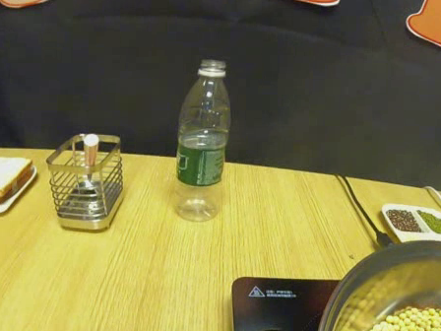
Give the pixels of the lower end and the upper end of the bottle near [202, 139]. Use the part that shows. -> [198, 220] and [211, 59]
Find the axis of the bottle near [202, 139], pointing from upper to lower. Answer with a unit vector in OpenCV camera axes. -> (-0.06, 0.97, 0.23)
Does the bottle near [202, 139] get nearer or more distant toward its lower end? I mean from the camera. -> More distant.
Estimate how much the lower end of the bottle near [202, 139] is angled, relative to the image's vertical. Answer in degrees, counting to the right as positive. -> -5
